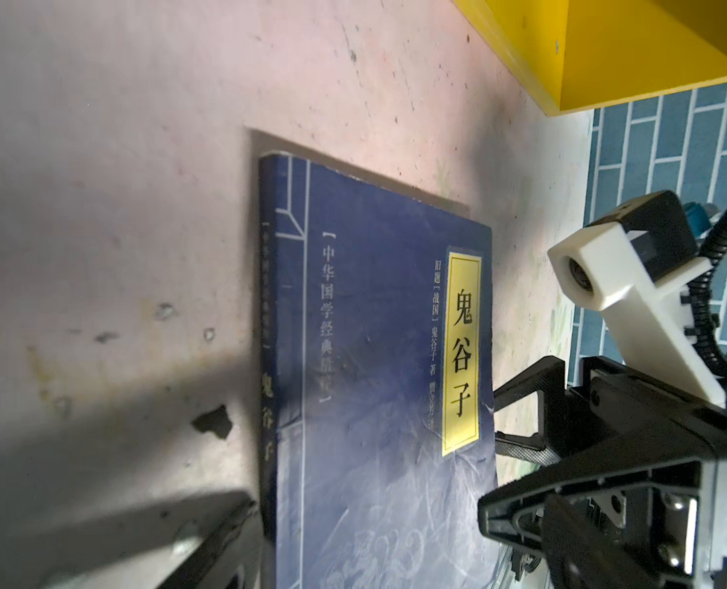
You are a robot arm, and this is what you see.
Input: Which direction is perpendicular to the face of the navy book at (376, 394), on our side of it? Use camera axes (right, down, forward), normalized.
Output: (0.69, 0.01, -0.73)
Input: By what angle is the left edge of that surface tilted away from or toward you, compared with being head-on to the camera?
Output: 47 degrees toward me
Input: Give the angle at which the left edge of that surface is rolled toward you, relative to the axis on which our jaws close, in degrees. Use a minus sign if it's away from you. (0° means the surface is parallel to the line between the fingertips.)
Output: 50
